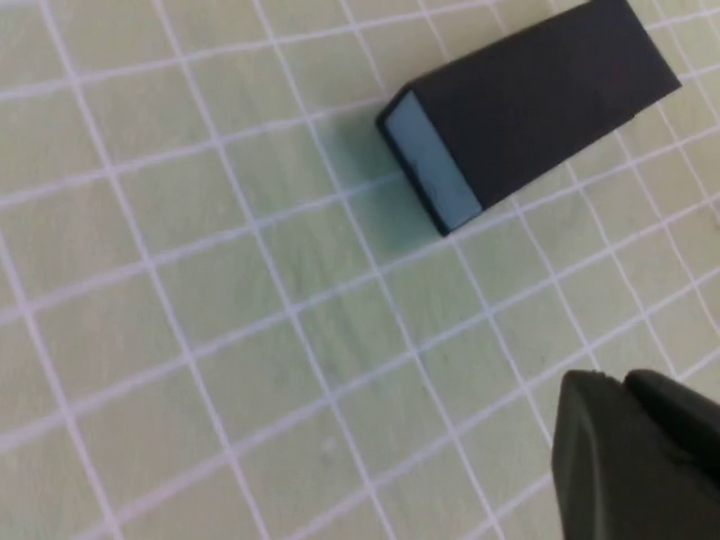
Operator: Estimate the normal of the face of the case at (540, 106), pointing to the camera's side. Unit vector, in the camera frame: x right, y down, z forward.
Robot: [0.37, -0.29, -0.88]
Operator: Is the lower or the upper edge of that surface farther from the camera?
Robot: The upper edge
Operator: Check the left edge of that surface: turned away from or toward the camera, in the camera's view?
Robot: Toward the camera
